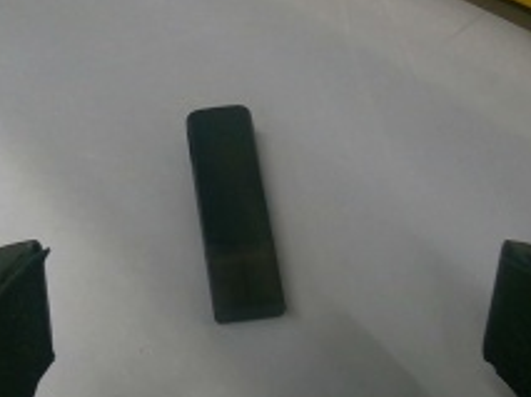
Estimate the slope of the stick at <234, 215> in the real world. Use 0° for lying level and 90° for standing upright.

1°

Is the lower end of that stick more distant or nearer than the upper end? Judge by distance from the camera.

nearer

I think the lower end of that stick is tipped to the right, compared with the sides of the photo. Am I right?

yep

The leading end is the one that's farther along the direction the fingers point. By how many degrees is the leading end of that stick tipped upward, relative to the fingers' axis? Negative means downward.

41

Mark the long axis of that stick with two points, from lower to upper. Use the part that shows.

<252, 320> and <216, 106>

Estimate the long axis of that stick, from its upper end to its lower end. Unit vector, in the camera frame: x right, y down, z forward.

x=0.17, y=0.78, z=-0.60

